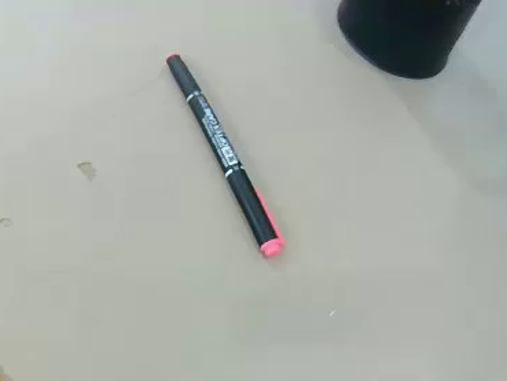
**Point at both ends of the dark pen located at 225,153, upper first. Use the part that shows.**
170,55 and 274,254

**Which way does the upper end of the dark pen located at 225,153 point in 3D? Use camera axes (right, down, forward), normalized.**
[-0.42, -0.85, 0.31]

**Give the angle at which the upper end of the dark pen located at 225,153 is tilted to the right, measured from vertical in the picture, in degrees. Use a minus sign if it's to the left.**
-28

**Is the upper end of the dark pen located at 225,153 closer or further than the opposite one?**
further

